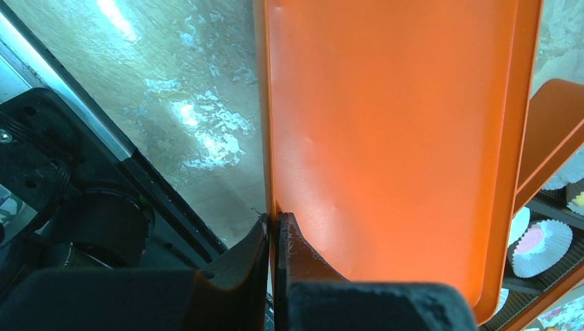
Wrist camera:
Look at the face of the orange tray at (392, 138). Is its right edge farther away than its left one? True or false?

true

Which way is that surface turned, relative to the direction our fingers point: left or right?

right

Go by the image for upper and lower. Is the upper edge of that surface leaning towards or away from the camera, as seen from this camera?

towards the camera

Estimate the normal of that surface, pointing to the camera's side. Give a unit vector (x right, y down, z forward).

(0.31, 0.23, -0.92)

